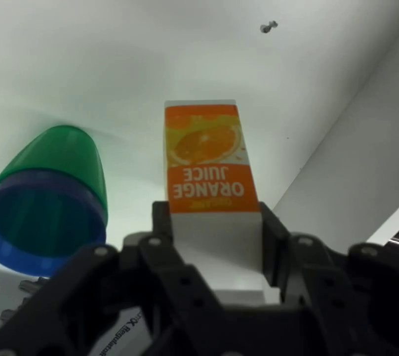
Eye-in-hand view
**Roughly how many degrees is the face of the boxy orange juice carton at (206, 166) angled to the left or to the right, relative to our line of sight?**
6 degrees right

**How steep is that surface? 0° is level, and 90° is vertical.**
68 degrees

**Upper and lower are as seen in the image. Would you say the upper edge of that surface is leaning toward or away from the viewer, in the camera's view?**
away

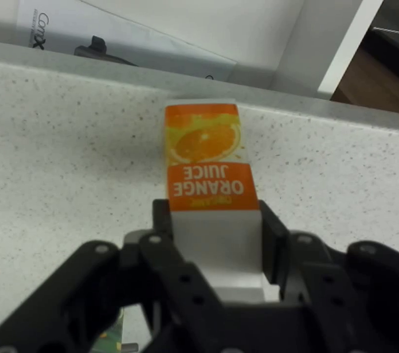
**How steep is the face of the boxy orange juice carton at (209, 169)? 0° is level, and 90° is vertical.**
66 degrees

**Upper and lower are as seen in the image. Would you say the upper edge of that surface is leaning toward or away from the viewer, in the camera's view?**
away

